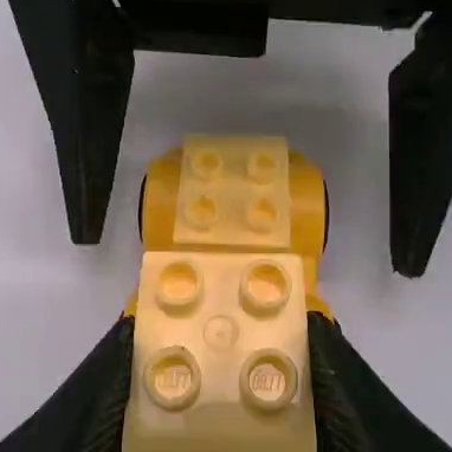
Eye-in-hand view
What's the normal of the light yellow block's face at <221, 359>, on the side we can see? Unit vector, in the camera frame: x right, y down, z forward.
[-0.01, -0.39, -0.92]

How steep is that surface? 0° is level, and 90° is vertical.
5 degrees.

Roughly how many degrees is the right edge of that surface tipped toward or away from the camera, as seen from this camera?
1 degree toward.

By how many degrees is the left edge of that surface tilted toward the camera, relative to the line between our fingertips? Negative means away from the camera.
-1

